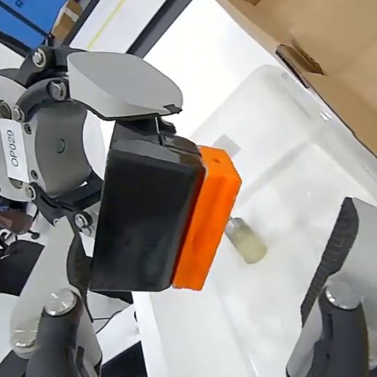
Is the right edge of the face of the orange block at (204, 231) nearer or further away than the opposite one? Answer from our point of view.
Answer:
further away
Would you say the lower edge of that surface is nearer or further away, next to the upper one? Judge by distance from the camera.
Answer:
further away
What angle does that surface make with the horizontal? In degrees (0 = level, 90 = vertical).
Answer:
73°
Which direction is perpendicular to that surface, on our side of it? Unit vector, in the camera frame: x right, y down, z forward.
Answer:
[0.17, 0.38, -0.91]
